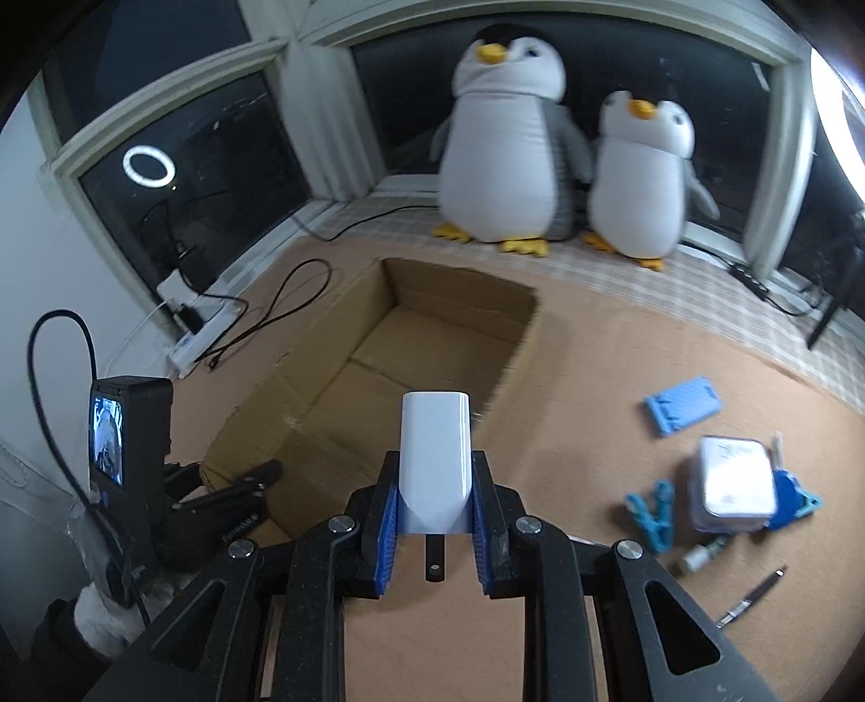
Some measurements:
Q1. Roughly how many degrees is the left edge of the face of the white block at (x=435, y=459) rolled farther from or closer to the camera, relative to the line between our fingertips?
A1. farther from the camera by 2°

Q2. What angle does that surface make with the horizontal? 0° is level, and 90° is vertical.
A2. 10°

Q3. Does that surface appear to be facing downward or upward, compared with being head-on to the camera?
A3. upward

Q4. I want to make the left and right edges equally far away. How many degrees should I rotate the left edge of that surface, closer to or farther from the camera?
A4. turn it closer to the camera by 1°

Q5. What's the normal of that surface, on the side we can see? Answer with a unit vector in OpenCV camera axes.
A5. x=-0.03, y=-0.60, z=-0.80

